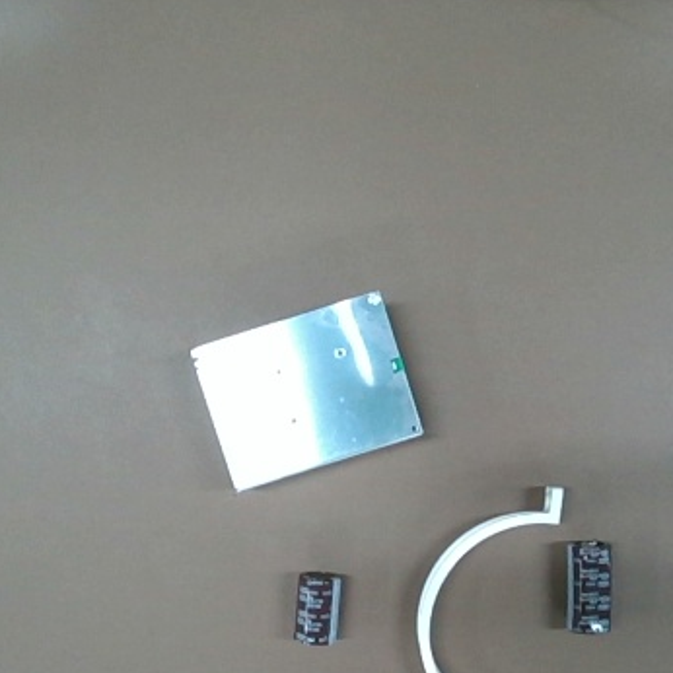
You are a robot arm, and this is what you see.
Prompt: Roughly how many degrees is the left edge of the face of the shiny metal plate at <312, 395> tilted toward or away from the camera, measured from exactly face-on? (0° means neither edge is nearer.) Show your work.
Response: Normal (right, down, forward): x=-0.04, y=-0.10, z=-0.99
Result: Away by 4°

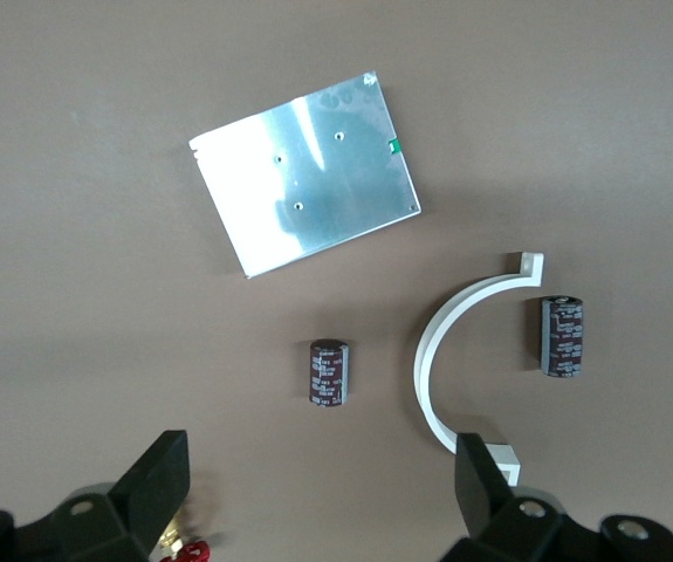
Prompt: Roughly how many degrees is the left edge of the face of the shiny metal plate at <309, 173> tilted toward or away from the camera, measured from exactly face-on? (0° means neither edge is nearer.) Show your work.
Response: Normal (right, down, forward): x=0.05, y=0.20, z=-0.98
Result: 0°

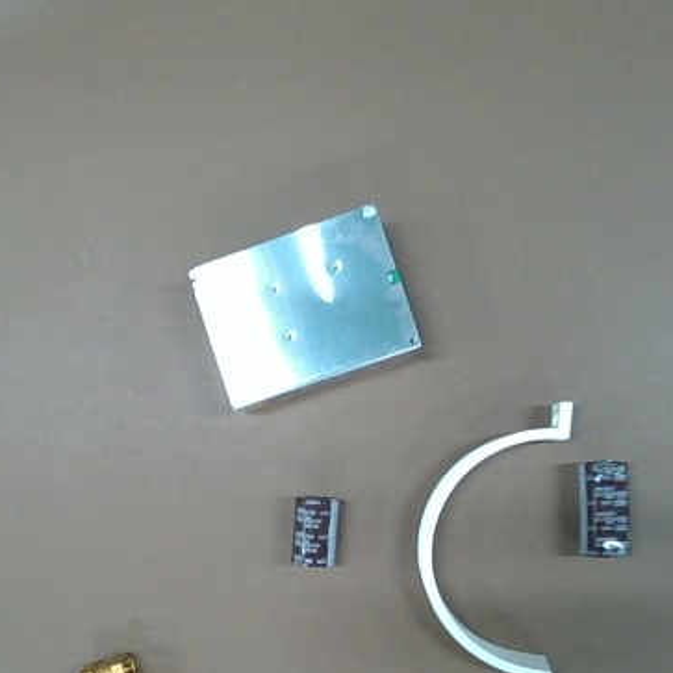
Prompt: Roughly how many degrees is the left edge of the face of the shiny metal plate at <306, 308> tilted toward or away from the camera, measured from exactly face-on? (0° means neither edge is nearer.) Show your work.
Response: Normal (right, down, forward): x=-0.02, y=-0.13, z=-0.99
Result: Away by 3°

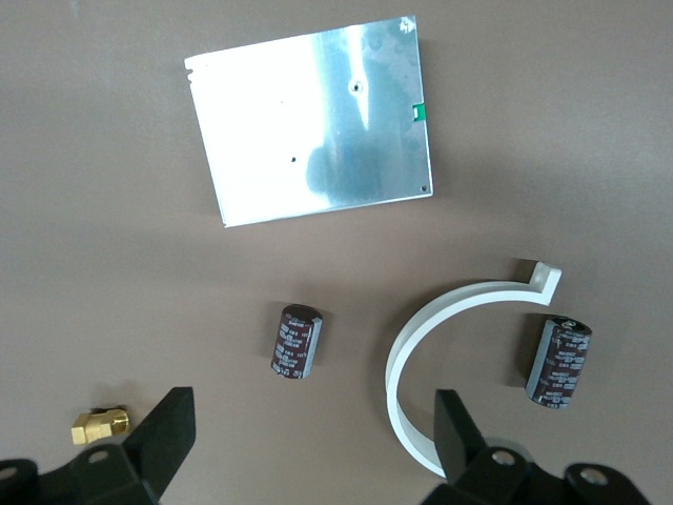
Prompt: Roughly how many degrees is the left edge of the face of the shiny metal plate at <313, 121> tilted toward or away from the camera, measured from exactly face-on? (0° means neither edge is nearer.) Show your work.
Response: Normal (right, down, forward): x=-0.05, y=0.28, z=-0.96
Result: Away by 6°

